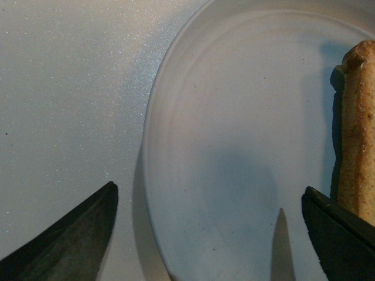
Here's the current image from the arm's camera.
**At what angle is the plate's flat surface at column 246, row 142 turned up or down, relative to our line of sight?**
Up by 12°

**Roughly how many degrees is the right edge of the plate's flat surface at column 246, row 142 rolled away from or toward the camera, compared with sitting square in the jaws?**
Away by 11°

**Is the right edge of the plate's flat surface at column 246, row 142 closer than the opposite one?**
Nope

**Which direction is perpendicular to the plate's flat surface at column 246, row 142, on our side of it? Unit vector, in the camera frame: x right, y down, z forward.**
x=0.22, y=-0.19, z=-0.96

